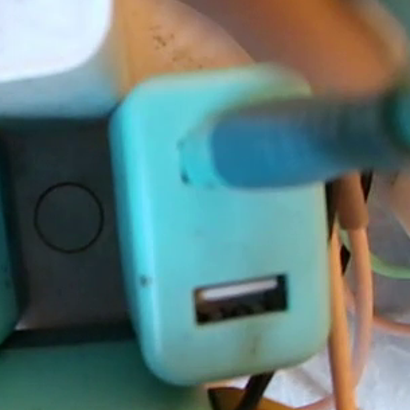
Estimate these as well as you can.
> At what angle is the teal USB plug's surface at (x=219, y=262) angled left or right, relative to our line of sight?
9° right
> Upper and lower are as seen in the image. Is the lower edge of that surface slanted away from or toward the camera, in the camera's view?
Away
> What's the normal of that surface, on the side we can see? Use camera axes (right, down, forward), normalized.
x=0.12, y=0.15, z=-0.98
